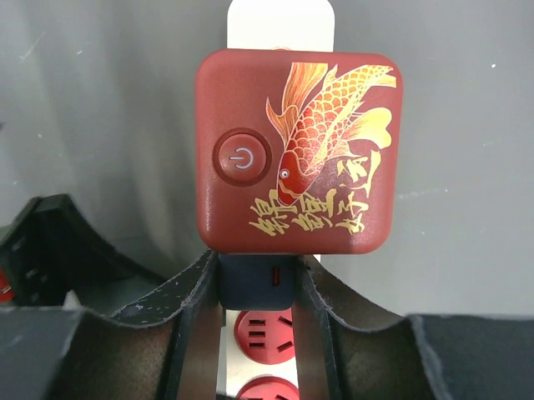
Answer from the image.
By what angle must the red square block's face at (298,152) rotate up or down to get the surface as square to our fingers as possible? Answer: Turn it 41° down.
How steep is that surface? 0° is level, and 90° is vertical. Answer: 4°.
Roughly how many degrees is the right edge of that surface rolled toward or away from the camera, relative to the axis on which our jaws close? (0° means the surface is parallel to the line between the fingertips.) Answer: 0°.
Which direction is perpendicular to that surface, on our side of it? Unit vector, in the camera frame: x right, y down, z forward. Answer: x=0.01, y=0.15, z=-0.99
